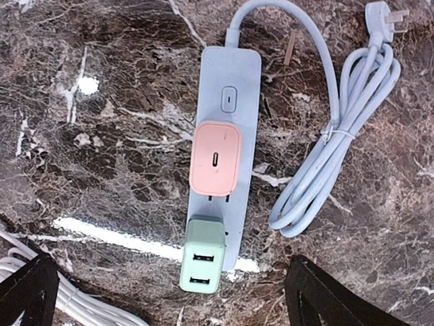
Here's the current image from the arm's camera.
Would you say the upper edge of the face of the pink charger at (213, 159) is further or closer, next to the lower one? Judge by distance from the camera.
Closer.

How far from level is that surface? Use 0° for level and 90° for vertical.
1 degree.

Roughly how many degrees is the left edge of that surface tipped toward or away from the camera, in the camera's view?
Toward by 1 degree.

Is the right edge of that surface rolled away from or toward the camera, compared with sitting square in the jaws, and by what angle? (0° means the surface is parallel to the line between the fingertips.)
Toward by 7 degrees.

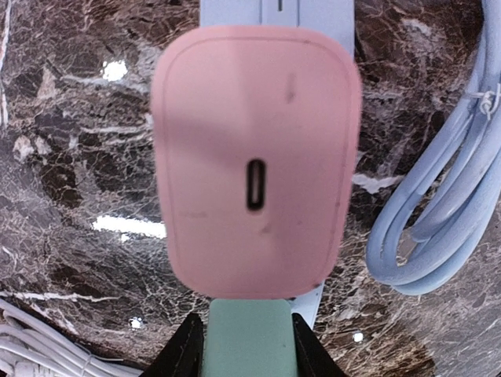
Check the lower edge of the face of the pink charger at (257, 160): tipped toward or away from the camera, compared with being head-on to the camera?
Away.

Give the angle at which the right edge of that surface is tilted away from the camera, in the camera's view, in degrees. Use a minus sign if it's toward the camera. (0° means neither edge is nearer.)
3

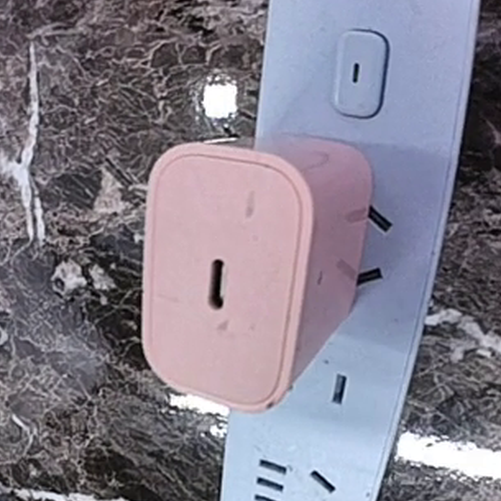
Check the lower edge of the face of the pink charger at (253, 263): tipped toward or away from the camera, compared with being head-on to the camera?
Away.

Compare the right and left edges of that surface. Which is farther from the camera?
Left.

